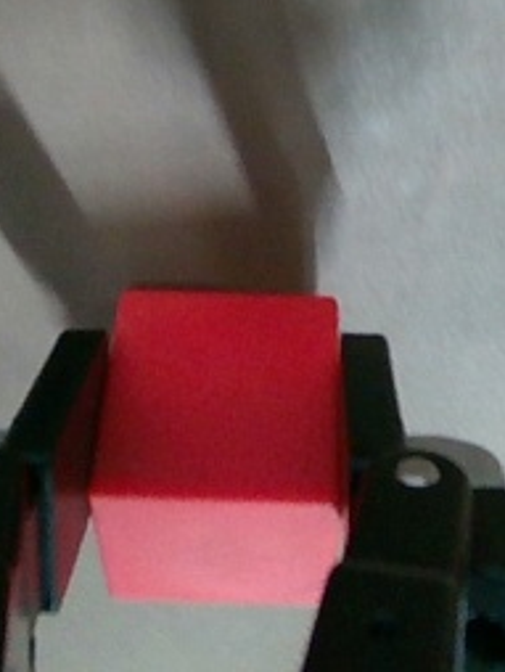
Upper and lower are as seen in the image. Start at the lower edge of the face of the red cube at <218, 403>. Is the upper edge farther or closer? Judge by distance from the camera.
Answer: farther
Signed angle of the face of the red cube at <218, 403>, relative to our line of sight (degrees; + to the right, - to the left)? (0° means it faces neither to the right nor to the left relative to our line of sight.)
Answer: -2
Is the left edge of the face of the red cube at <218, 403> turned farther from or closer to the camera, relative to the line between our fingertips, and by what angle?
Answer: 2° closer to the camera
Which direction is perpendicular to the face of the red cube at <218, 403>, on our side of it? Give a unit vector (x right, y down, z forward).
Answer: [0.00, -0.54, -0.84]
